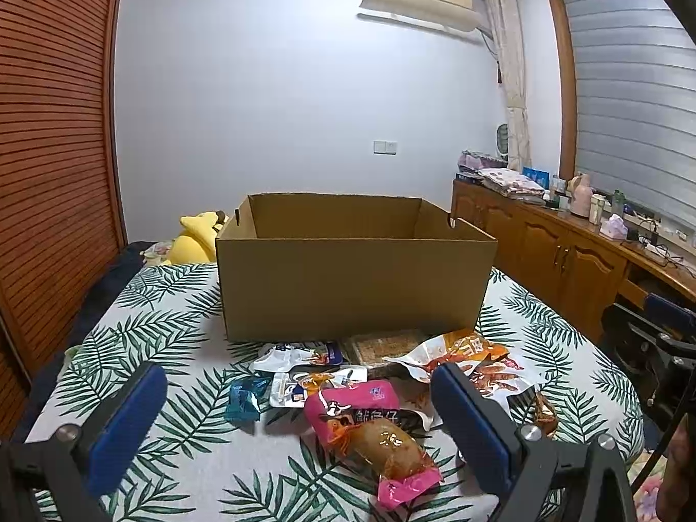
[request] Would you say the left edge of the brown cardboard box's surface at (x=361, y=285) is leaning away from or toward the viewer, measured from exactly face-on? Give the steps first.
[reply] Normal (right, down, forward): x=0.17, y=0.41, z=-0.89
Result: Toward the viewer.
